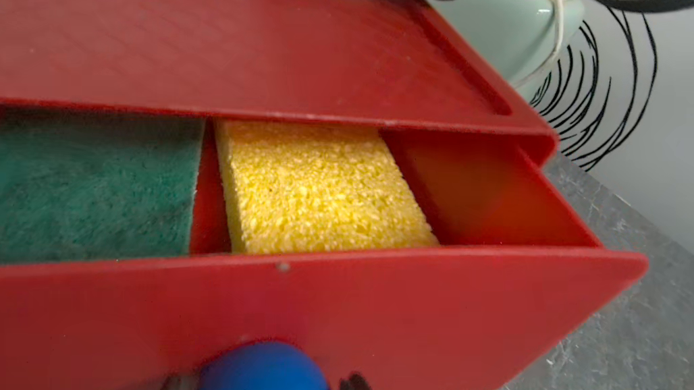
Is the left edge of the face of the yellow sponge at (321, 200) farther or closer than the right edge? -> Closer
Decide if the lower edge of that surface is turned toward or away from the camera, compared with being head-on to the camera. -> Toward the camera
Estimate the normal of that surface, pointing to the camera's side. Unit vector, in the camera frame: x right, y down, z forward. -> x=0.34, y=-0.70, z=-0.63
